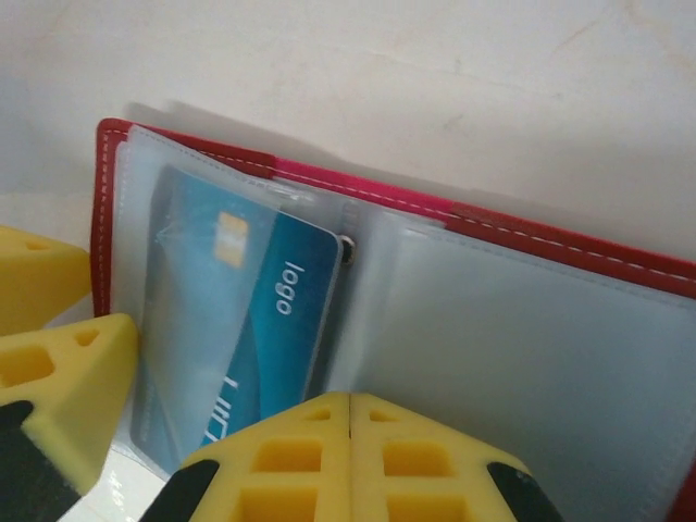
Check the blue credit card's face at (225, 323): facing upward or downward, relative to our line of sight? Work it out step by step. Normal (right, down, forward): [-0.47, 0.14, -0.87]
Result: down
